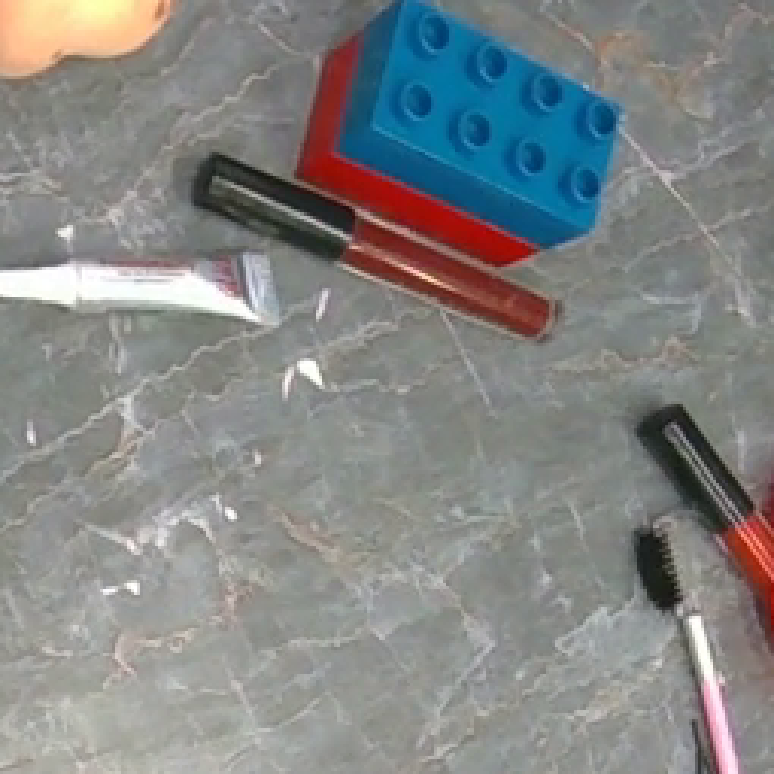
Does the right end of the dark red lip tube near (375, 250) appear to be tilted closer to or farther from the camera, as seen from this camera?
Farther

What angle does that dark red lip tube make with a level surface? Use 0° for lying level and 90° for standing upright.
1 deg

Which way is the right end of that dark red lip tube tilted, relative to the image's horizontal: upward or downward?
Down

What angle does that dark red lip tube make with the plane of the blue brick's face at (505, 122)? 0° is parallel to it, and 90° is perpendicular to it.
1 deg

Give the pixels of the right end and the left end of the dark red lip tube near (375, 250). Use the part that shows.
(551, 327) and (199, 172)

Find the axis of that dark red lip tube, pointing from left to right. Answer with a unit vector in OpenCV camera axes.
[0.84, 0.34, 0.43]

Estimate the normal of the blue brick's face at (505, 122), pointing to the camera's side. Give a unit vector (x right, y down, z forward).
[0.50, -0.11, -0.86]

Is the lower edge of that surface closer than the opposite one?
Yep

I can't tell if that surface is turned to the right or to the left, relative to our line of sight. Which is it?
Right

